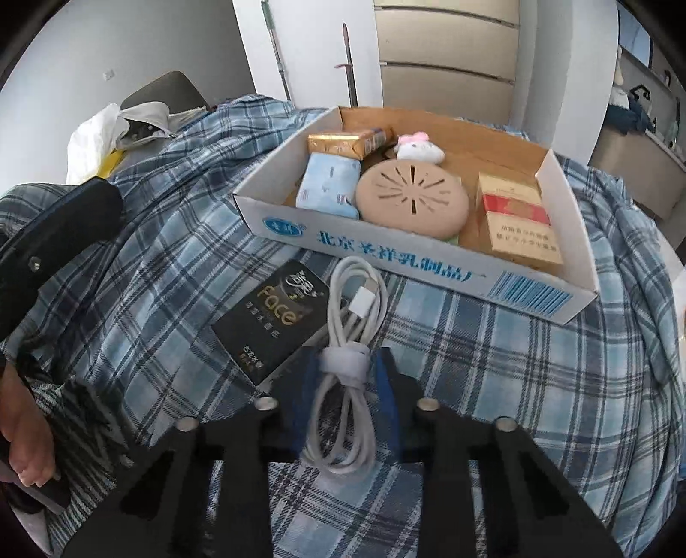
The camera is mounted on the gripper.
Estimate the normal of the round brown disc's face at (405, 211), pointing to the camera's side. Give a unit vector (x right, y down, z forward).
[-0.10, -0.51, -0.86]
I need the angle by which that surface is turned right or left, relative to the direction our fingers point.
8 deg left.
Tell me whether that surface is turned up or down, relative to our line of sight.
Up.
